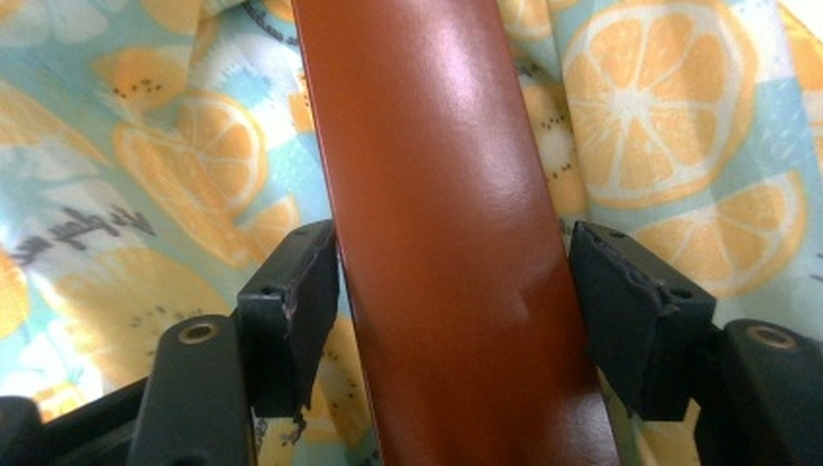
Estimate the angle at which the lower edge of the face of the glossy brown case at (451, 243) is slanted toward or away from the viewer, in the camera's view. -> 5 deg toward
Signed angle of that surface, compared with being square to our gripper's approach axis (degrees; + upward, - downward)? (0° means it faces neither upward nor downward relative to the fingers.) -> 25
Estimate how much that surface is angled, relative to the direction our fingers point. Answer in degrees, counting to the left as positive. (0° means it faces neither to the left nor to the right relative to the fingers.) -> 3
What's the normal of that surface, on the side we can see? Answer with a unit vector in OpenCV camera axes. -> [-0.04, -0.12, -0.99]
